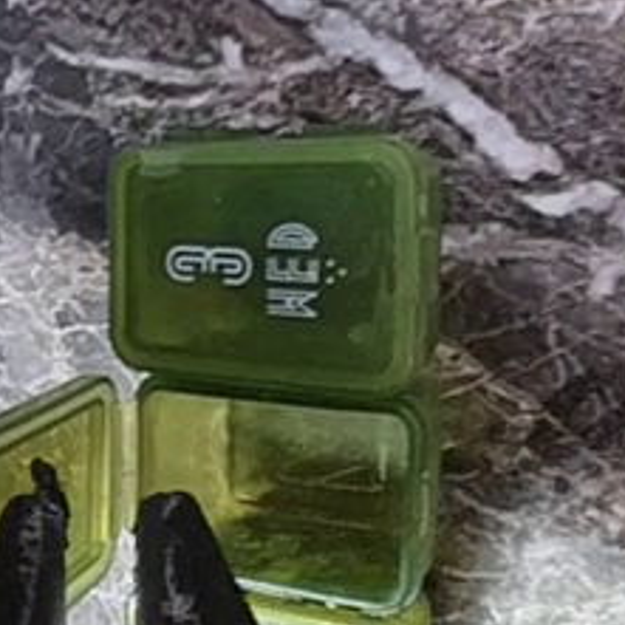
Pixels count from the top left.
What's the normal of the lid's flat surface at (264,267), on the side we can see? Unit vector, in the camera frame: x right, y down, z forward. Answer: (-0.40, 0.17, -0.90)
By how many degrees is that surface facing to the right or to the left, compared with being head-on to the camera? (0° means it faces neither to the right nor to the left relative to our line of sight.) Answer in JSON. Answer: {"direction": "left", "degrees": 26}
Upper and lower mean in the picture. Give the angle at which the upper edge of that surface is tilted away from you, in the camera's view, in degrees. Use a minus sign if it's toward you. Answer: -8
